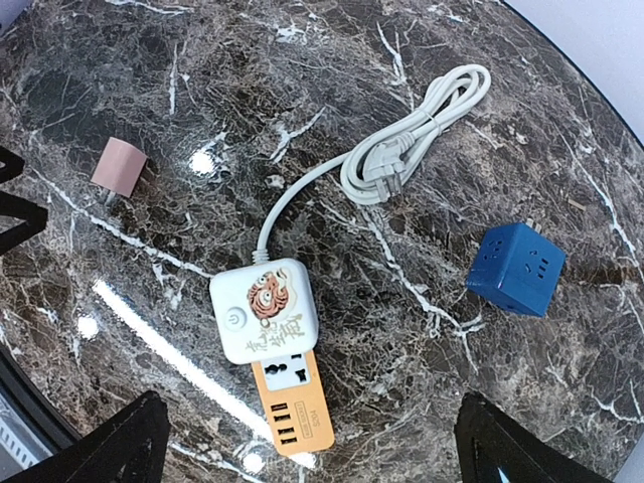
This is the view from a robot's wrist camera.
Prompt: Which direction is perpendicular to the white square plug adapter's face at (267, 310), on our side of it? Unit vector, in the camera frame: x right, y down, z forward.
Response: (0.00, -0.09, -1.00)

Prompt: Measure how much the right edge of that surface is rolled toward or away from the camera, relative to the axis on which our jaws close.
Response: 1° toward

